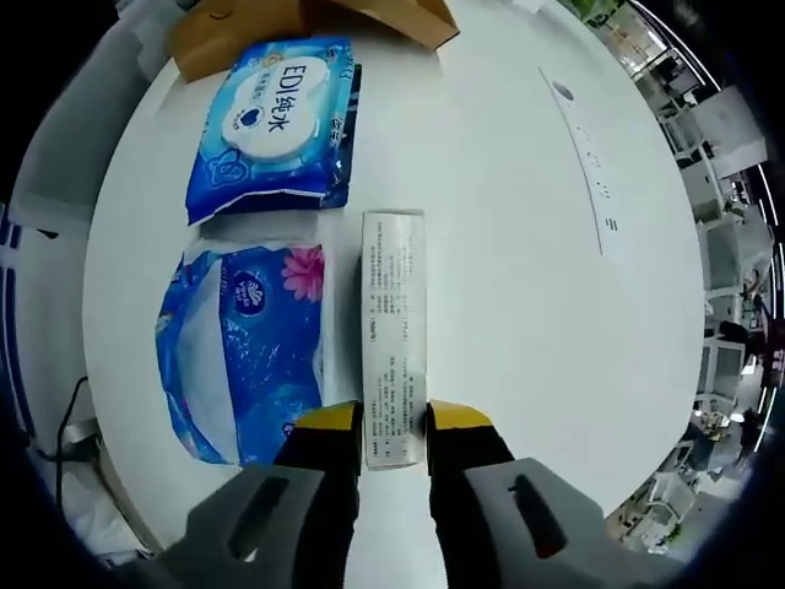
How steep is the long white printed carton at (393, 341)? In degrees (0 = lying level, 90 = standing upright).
1°.
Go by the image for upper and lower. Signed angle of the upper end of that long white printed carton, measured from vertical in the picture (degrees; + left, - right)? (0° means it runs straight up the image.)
-1
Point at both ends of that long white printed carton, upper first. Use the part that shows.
(395, 210) and (392, 471)
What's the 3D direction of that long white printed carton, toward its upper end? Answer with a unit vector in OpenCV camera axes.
x=0.01, y=-1.00, z=0.05
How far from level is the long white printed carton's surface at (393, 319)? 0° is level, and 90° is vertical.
3°.
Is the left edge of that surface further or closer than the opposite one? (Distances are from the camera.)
Closer.
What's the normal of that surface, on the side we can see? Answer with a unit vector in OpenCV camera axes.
x=0.19, y=-0.06, z=-0.98
